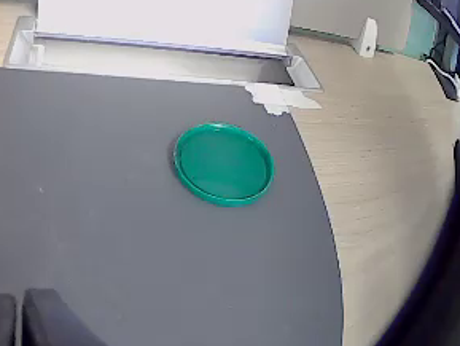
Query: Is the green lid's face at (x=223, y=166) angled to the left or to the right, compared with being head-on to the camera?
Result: To the right
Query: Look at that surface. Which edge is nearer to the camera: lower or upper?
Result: The lower edge
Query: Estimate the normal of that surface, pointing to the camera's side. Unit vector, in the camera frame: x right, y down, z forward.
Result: x=0.28, y=-0.69, z=-0.67
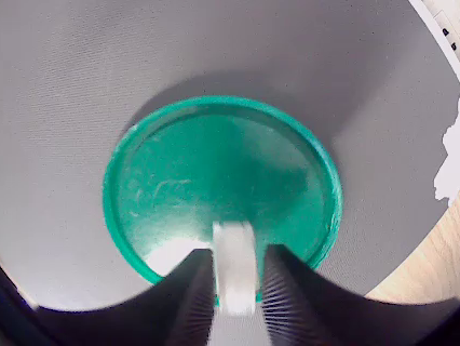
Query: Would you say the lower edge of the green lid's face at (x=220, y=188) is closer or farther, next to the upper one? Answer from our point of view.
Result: Farther
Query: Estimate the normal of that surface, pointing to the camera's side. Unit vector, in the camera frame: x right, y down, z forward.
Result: x=0.00, y=0.25, z=-0.97
